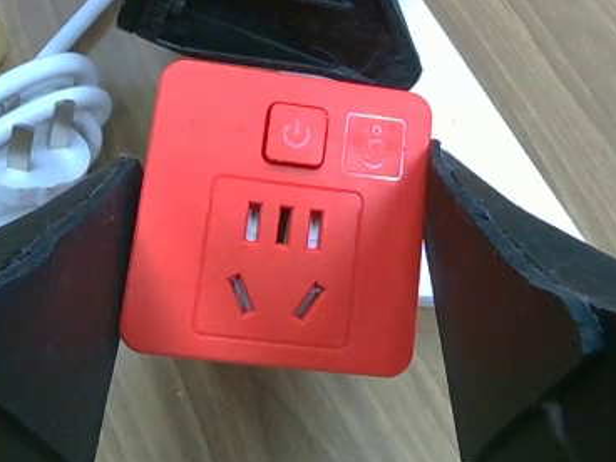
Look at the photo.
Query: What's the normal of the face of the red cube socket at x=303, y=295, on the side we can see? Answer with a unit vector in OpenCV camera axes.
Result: x=0.13, y=-0.02, z=-0.99
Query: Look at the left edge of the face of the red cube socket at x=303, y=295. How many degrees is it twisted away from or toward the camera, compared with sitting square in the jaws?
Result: 8 deg toward.
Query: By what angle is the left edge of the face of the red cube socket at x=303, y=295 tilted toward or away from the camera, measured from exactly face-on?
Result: 7 deg toward.
